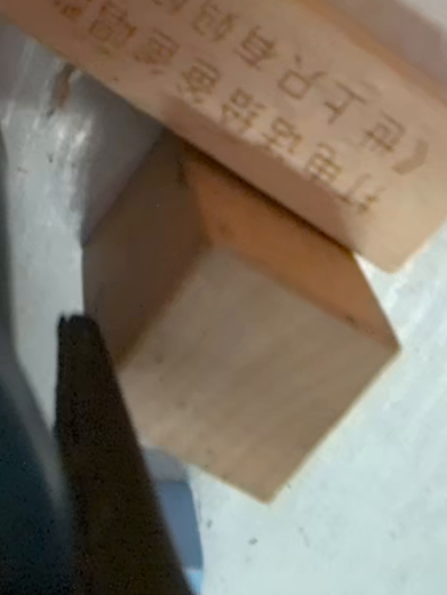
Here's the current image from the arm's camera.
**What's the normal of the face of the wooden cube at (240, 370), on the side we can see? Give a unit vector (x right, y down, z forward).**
x=0.17, y=0.63, z=-0.76

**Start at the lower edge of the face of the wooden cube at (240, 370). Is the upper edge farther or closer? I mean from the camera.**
closer

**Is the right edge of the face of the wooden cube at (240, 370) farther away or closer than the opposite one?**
farther away

